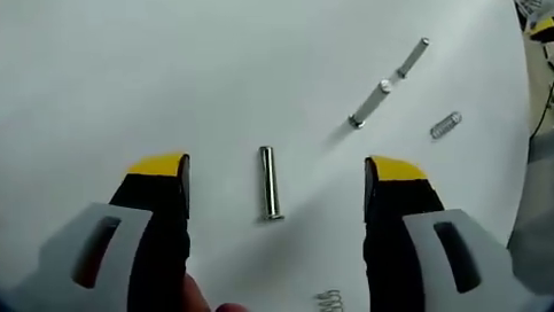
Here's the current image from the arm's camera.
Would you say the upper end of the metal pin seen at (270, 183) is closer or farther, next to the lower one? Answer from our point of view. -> farther
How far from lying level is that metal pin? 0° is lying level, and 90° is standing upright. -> 3 degrees
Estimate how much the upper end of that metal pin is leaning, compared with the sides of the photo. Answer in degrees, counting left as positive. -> 5
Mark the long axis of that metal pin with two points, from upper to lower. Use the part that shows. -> (266, 147) and (273, 220)
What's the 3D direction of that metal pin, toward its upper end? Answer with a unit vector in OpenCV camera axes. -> (-0.09, -0.93, 0.36)
